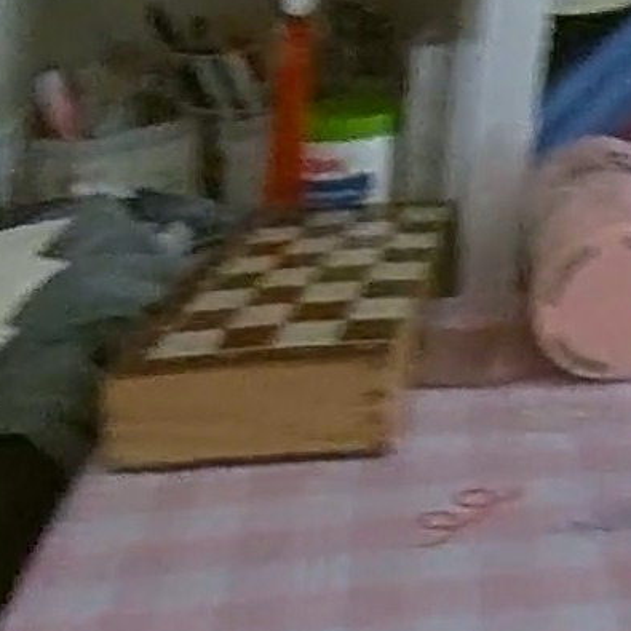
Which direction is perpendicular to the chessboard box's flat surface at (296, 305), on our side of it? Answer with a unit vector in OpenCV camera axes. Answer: [-0.06, -0.95, -0.32]
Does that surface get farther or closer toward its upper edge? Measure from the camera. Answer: Farther
